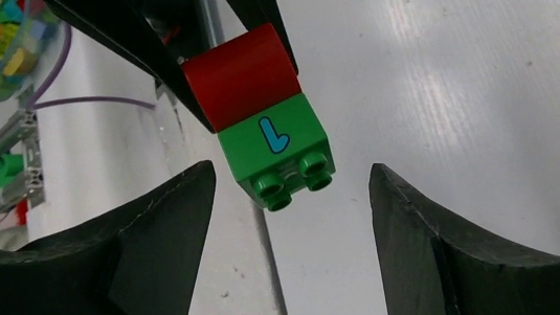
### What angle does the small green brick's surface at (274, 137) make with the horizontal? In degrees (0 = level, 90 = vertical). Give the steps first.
Normal (right, down, forward): x=-0.18, y=-0.33, z=-0.93
Up: x=-0.64, y=0.01, z=-0.76
Result: 35°

